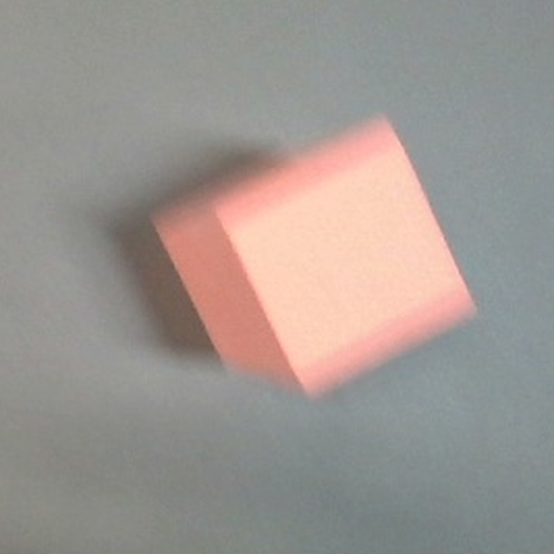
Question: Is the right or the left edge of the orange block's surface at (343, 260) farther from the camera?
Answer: right

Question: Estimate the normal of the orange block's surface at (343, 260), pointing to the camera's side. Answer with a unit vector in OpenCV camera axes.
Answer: x=0.43, y=0.00, z=-0.90

